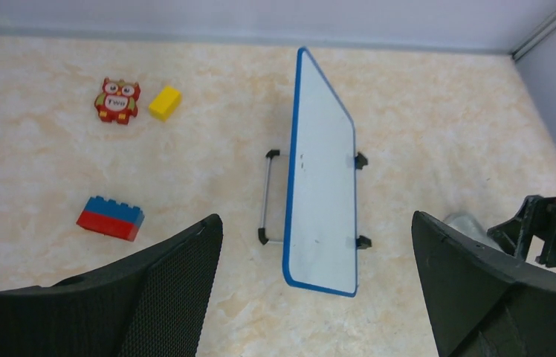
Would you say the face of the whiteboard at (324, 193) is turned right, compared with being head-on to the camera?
yes

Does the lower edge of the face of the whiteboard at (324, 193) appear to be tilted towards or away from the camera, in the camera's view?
towards

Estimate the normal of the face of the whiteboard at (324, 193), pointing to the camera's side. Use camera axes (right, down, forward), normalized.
x=0.86, y=-0.14, z=-0.49

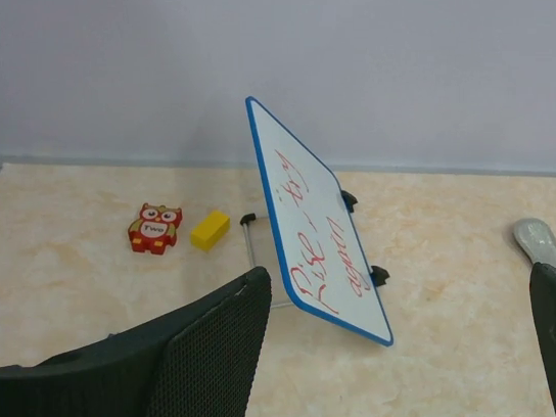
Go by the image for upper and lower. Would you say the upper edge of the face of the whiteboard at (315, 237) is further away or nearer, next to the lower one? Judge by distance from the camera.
further away

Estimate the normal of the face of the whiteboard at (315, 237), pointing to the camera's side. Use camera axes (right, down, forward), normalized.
x=0.78, y=-0.50, z=-0.38

